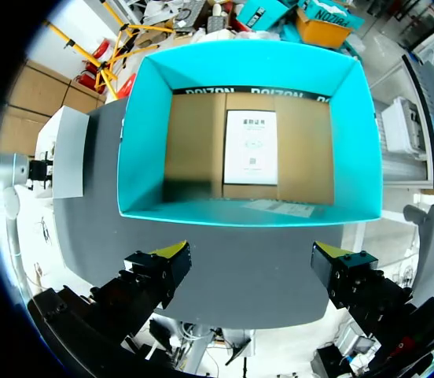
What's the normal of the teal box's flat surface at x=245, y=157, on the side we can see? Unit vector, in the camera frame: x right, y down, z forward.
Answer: (-0.20, 0.02, -0.98)
